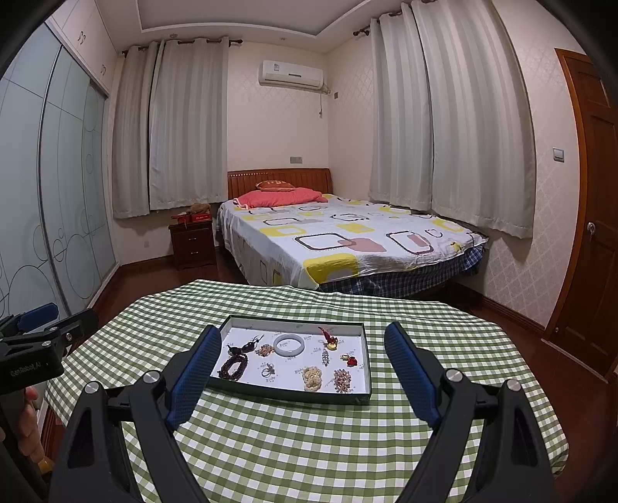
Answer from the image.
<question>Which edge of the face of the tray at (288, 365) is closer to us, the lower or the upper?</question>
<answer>Lower</answer>
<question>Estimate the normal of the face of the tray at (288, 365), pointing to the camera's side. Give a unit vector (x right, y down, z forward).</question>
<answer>(-0.01, -0.95, -0.32)</answer>
